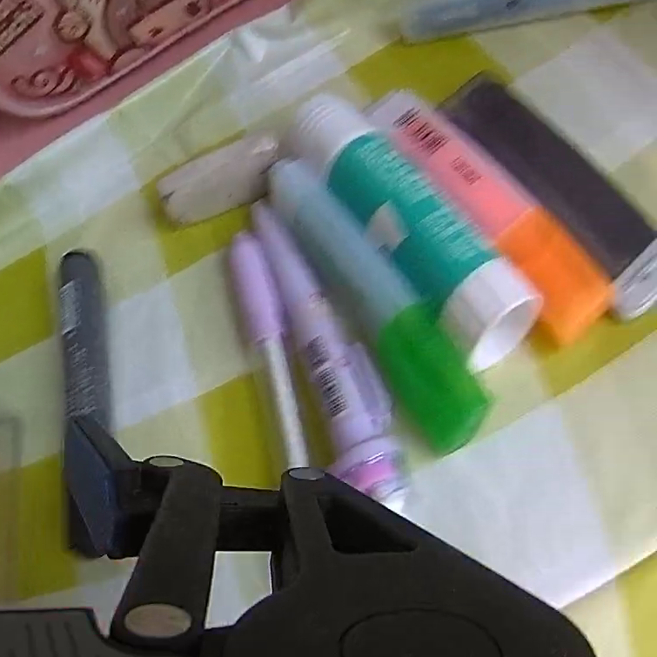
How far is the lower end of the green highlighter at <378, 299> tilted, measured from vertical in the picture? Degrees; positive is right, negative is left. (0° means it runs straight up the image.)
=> 35
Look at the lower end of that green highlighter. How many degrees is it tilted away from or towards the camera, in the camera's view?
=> towards the camera by 31 degrees
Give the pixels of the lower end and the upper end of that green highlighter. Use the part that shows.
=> <469, 440> and <273, 166>
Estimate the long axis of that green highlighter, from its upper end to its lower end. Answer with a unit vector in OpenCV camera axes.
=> [0.49, 0.72, -0.49]
